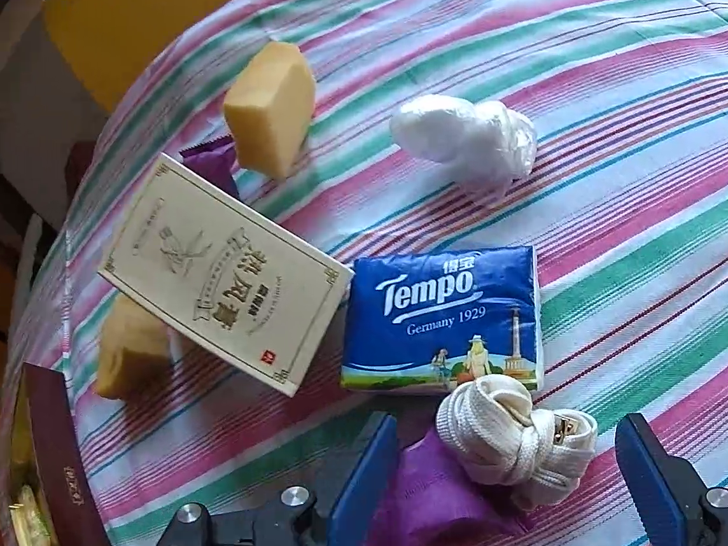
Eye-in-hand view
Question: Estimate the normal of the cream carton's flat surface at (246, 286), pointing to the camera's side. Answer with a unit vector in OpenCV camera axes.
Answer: x=0.13, y=-0.12, z=-0.99

